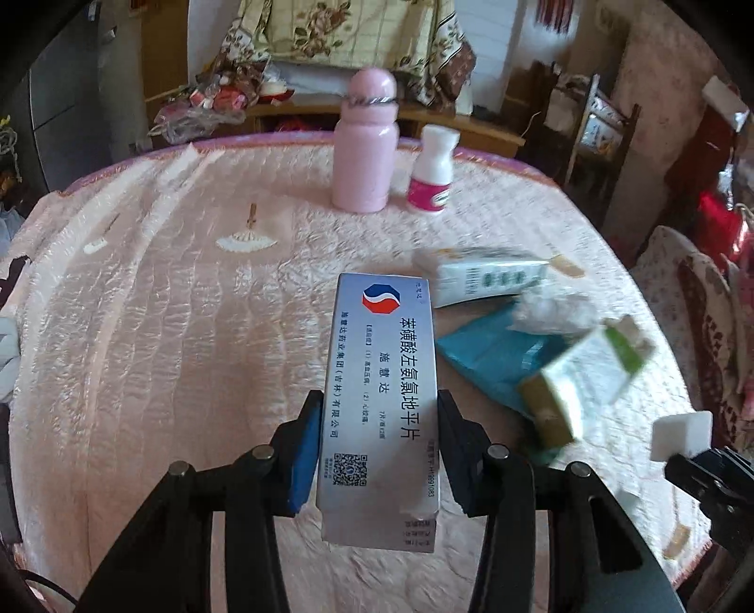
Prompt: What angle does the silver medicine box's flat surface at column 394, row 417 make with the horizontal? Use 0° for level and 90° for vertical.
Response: 8°

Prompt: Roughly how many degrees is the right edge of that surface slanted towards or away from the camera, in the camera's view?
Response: away by 7°

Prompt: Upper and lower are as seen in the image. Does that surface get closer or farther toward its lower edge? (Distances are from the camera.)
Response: closer

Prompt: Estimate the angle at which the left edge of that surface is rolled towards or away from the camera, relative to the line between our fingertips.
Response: towards by 2°

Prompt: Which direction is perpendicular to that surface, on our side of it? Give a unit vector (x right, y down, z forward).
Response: x=0.06, y=-0.55, z=-0.83

